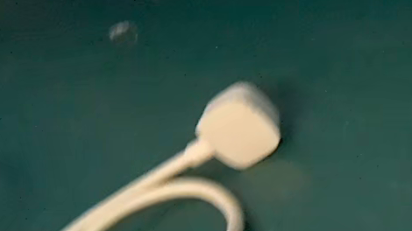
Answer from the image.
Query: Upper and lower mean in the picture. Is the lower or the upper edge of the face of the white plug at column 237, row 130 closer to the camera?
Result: Upper.
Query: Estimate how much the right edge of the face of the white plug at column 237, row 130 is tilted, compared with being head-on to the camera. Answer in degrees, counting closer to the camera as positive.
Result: 17
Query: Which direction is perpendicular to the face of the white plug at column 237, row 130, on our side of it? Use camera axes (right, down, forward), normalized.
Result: x=-0.31, y=0.42, z=-0.85
